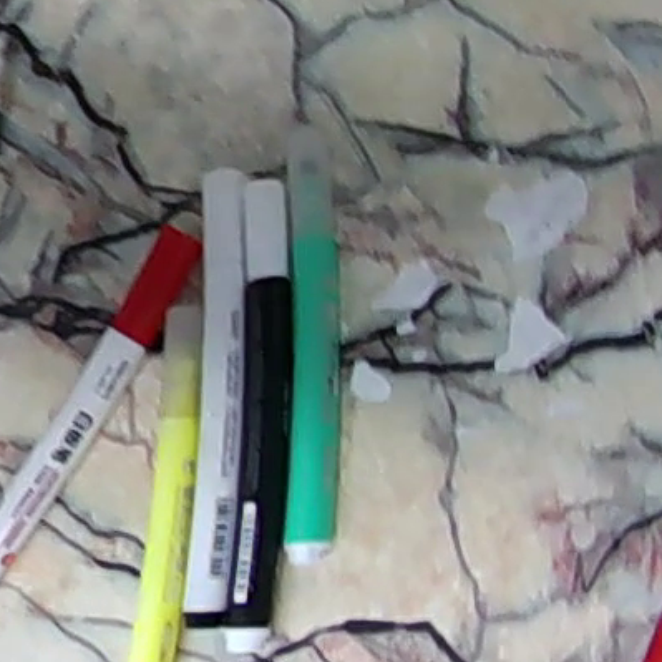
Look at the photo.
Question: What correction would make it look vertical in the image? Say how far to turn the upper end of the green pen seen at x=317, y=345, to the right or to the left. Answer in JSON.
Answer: {"turn": "none", "degrees": 0}

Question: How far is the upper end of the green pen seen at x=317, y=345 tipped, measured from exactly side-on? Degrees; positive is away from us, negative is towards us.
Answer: 14

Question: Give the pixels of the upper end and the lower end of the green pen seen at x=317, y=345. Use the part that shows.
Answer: x=305, y=126 and x=308, y=563

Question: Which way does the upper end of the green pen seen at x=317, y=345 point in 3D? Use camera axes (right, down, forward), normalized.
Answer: (-0.06, -0.97, 0.25)

